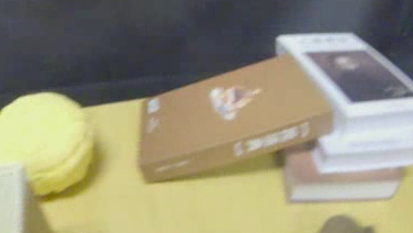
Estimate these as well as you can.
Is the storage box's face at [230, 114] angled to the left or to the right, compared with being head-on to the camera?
To the left
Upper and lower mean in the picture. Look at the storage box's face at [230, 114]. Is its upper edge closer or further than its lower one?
Further
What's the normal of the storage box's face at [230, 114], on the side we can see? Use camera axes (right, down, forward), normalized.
(-0.27, -0.76, -0.59)
